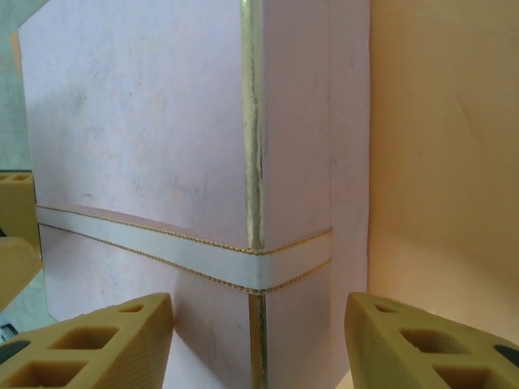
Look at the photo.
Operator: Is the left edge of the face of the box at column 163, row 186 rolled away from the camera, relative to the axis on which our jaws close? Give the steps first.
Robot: Normal (right, down, forward): [-0.63, 0.10, -0.77]
Line between the fingertips: [1.00, 0.00, -0.01]
Result: Yes.
